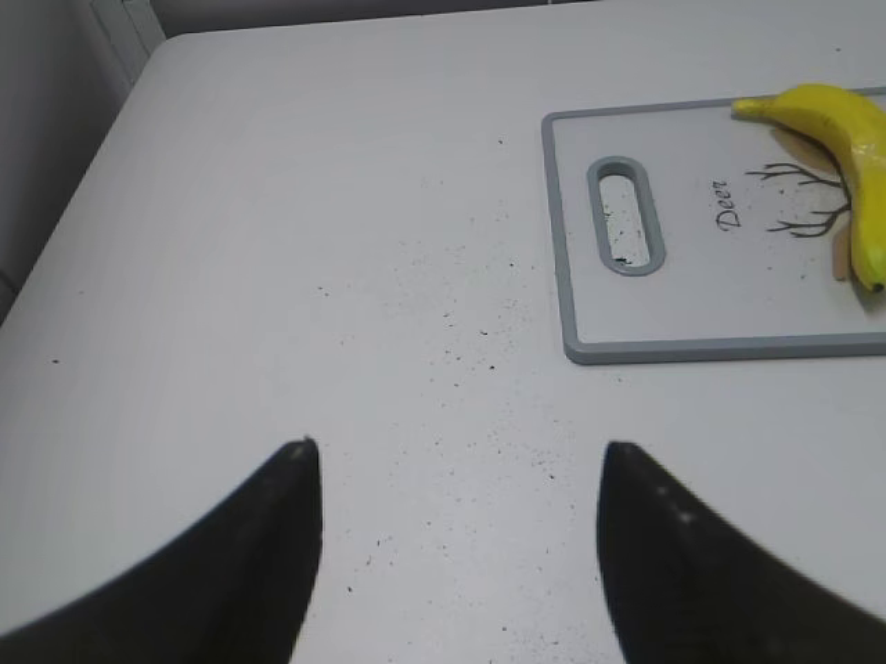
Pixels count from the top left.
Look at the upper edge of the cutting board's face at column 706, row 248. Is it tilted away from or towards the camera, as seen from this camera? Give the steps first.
Normal (right, down, forward): [-0.12, -0.59, -0.80]
Result: Away
